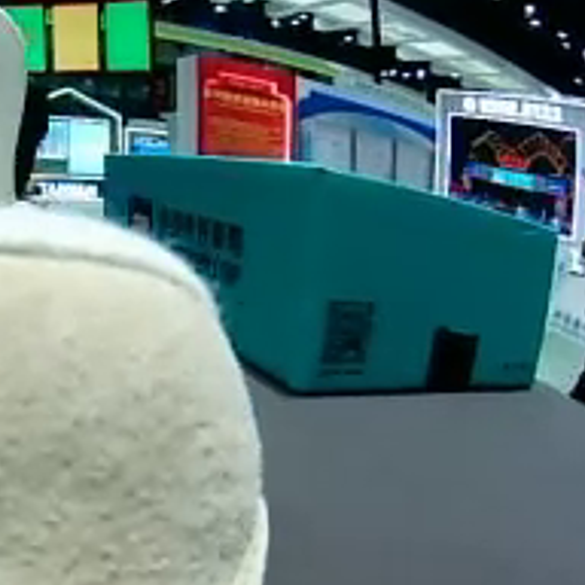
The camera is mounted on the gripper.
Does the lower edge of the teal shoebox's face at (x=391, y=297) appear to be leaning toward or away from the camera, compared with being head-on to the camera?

away from the camera

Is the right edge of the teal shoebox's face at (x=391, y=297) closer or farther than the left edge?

farther

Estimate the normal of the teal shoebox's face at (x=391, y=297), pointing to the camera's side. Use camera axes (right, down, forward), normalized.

x=0.58, y=0.21, z=-0.79

